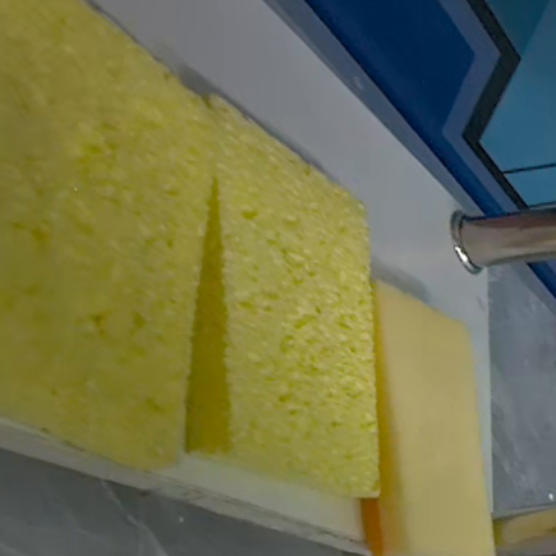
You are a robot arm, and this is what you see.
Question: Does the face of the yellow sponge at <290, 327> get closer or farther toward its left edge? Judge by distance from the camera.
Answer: closer

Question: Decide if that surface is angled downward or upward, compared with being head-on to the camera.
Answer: up

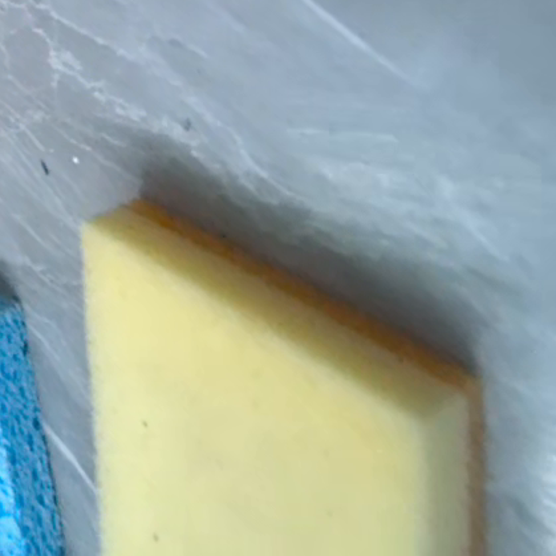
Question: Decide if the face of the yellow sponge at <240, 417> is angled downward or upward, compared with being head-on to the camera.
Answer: down

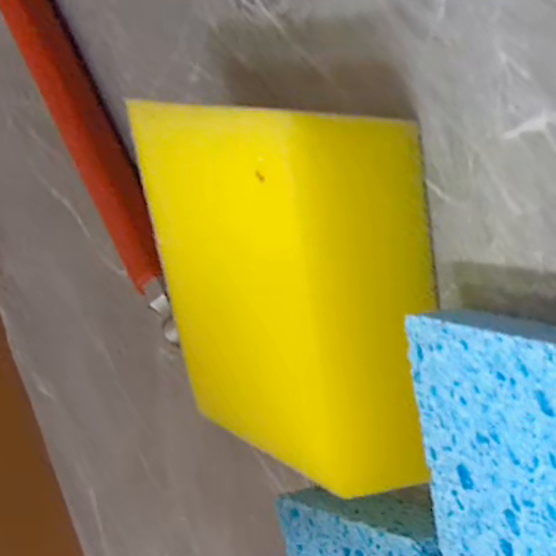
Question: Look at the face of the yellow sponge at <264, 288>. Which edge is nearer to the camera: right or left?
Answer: right

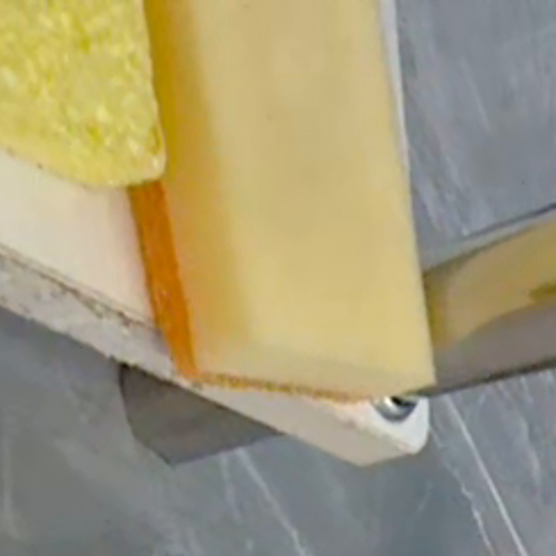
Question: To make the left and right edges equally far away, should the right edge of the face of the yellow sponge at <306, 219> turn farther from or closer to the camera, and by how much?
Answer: turn it 57 degrees closer to the camera

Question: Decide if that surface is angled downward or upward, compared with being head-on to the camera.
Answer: up

